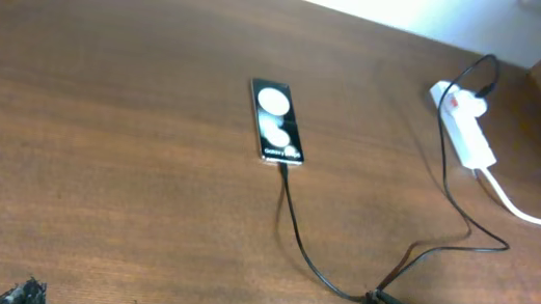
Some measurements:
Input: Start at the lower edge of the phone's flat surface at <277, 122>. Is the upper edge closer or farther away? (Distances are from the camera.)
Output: Farther away
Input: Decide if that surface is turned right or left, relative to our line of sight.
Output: Right
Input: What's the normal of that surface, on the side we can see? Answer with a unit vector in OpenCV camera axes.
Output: [0.40, -0.55, -0.73]
